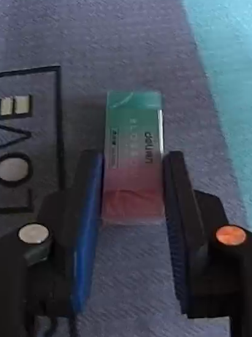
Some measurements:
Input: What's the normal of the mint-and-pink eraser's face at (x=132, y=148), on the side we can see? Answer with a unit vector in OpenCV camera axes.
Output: x=-0.04, y=-0.39, z=-0.92
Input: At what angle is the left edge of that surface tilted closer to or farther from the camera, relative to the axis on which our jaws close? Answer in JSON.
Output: {"direction": "farther", "degrees": 2}
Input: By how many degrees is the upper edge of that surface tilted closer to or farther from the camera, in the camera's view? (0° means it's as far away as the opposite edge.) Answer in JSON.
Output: {"direction": "farther", "degrees": 26}
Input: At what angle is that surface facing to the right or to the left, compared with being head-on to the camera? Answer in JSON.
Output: {"direction": "left", "degrees": 2}
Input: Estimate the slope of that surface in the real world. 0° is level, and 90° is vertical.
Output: 6°
